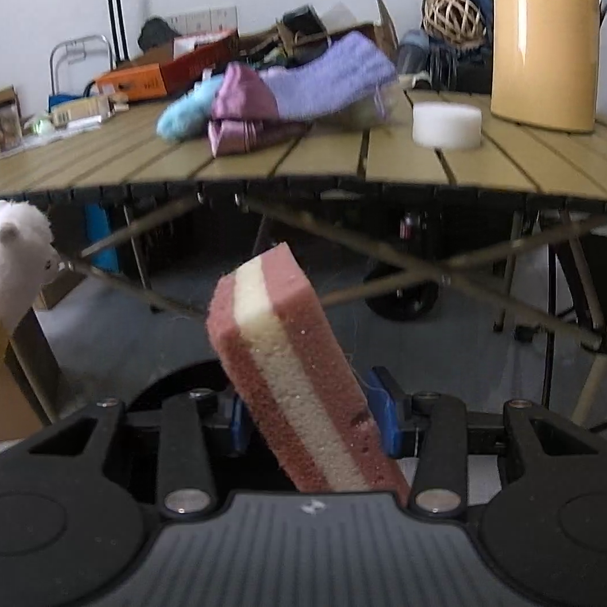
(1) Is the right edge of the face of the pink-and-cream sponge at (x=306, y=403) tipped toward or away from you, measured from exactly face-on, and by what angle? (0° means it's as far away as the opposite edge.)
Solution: 9° away
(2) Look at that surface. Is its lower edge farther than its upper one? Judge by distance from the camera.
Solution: yep
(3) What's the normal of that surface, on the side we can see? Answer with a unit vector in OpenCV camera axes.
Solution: (0.13, 0.26, -0.96)
